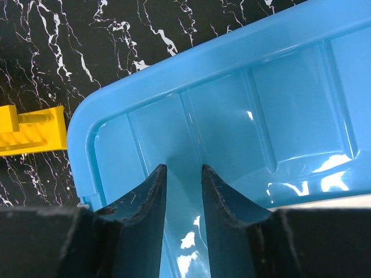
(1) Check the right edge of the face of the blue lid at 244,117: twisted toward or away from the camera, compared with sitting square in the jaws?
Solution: toward
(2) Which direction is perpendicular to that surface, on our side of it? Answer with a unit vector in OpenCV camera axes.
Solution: (-0.30, 0.16, -0.94)
